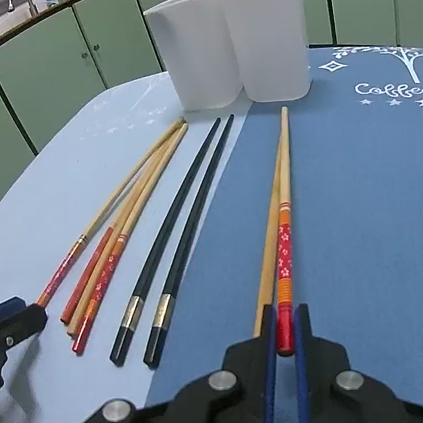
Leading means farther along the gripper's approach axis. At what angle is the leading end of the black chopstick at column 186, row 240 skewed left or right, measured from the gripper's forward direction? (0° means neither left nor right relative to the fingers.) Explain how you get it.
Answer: Ends: upper column 232, row 115; lower column 150, row 367
Axis, lower to upper (right, down, forward): x=0.21, y=-0.69, z=0.69
Fingers: x=0.21, y=-0.19, z=0.96
Result: 5° right
